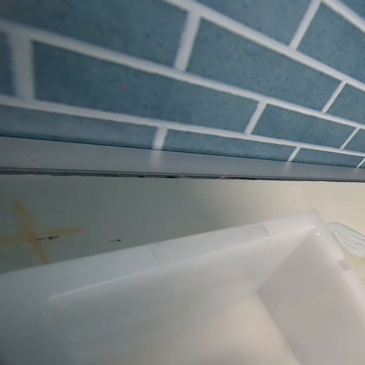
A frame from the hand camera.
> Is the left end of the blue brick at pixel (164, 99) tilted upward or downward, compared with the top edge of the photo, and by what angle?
12° up
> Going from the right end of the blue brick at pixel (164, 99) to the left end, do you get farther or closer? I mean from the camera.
Closer
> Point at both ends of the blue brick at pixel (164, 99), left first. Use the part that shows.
(29, 70) and (256, 120)
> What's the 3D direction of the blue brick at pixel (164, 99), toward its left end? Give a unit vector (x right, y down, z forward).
[-0.92, 0.06, -0.38]
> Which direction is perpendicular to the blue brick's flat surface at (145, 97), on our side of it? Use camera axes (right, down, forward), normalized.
[0.28, 0.79, -0.55]
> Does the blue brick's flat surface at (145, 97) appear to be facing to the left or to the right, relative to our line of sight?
Right
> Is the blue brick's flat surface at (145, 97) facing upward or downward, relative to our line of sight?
Down
